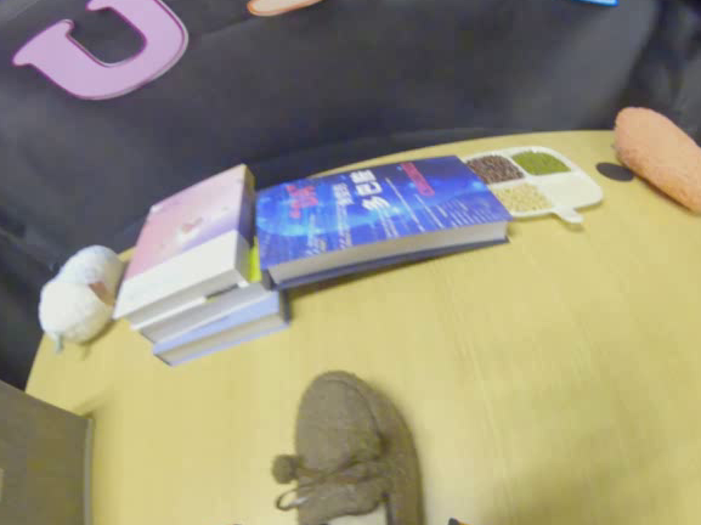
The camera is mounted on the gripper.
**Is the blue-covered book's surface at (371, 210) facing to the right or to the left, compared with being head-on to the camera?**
To the left.

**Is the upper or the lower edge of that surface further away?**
The upper edge.

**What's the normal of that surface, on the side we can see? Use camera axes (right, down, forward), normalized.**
x=-0.19, y=-0.69, z=-0.70

